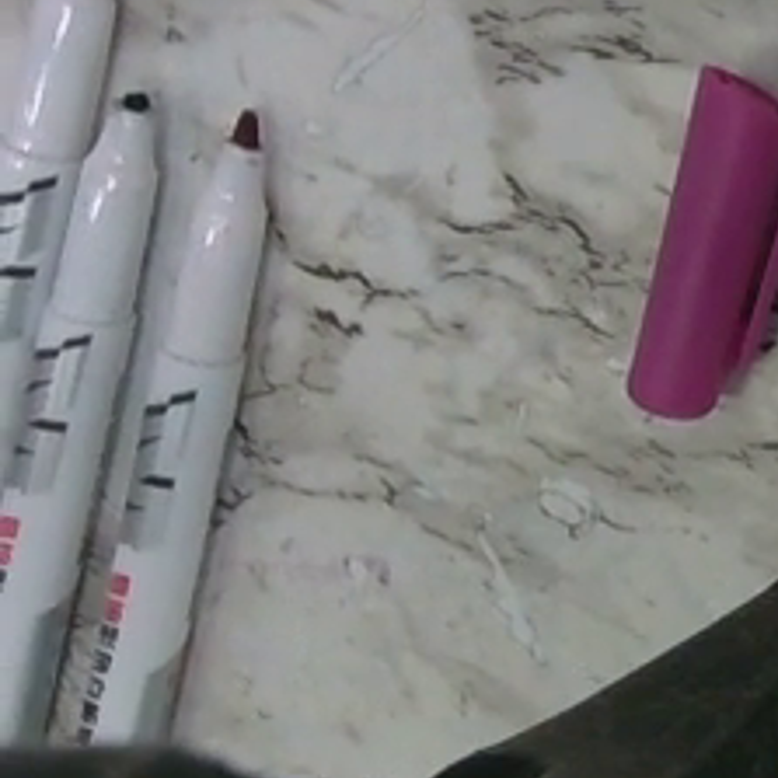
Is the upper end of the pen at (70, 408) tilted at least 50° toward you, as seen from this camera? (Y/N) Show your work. Ends: upper (132, 93); lower (4, 744)
Axis, lower to upper (right, down, forward): (0.19, -0.90, -0.40)
Result: N
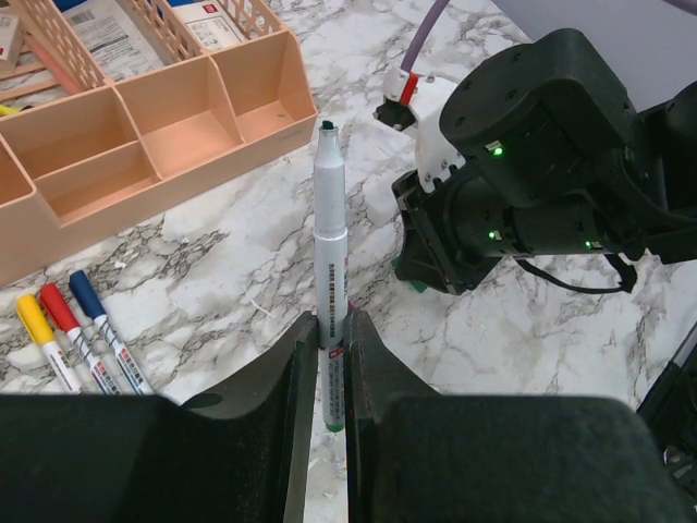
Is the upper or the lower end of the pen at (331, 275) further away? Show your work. Ends: upper (329, 121); lower (333, 432)
Axis, lower to upper (right, down, forward): (0.01, -0.83, -0.55)
Result: The lower end.
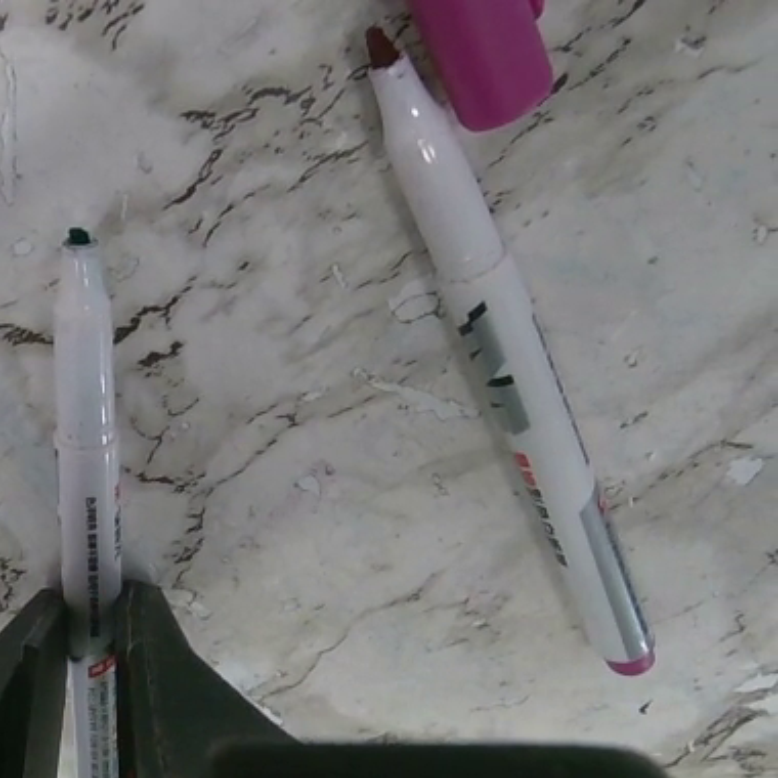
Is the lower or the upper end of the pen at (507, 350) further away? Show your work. Ends: upper (375, 27); lower (635, 675)
Axis, lower to upper (right, down, forward): (-0.38, -0.76, -0.52)
Result: The lower end.
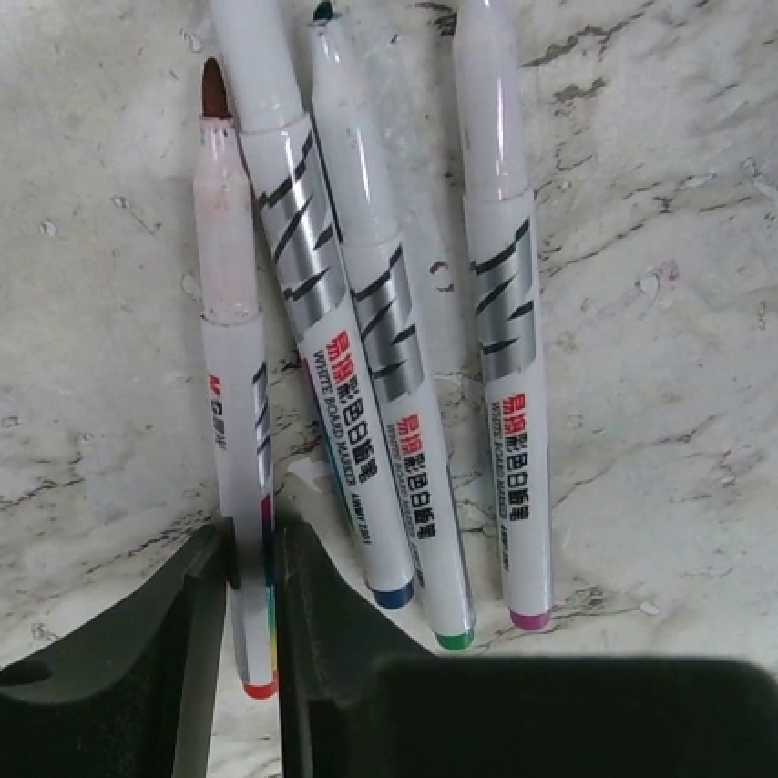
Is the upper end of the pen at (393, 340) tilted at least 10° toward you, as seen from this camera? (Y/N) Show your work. Ends: upper (321, 3); lower (458, 648)
Axis, lower to upper (right, down, forward): (-0.19, -0.84, -0.50)
Result: Y
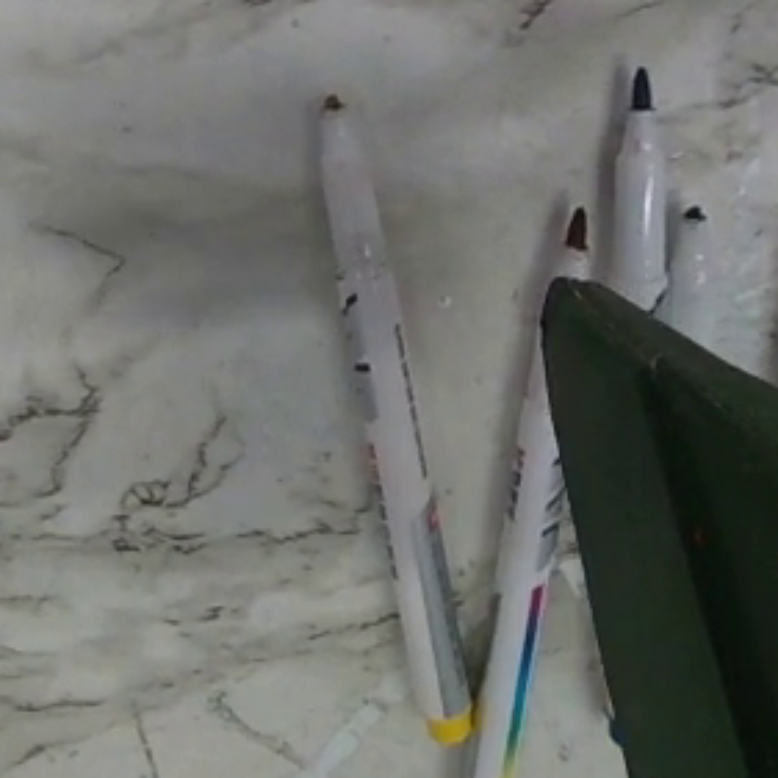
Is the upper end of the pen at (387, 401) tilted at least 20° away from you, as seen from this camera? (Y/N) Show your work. Ends: upper (329, 96); lower (451, 744)
Axis, lower to upper (right, down, forward): (-0.16, -0.88, -0.44)
Result: N
